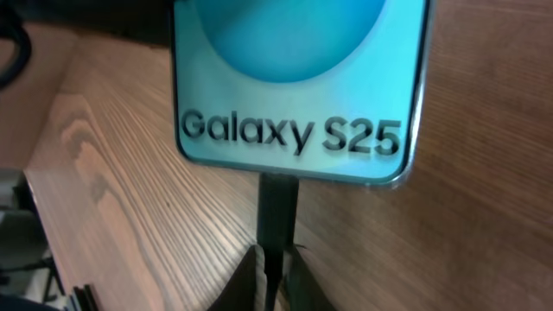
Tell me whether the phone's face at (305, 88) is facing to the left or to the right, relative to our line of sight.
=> To the left
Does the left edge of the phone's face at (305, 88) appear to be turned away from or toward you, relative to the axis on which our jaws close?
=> Away from me
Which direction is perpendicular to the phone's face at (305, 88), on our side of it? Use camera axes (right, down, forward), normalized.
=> (-0.29, 0.20, -0.94)
